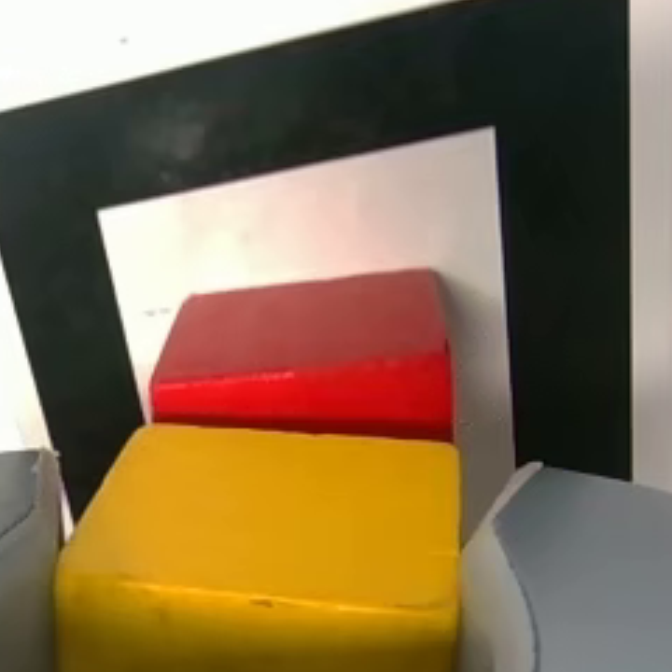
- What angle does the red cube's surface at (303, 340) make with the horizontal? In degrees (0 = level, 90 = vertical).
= 89 degrees.
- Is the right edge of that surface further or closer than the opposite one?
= Closer.
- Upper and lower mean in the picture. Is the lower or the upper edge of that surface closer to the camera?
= The lower edge.
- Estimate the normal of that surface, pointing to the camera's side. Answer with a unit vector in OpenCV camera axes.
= [-0.08, -0.95, -0.31]
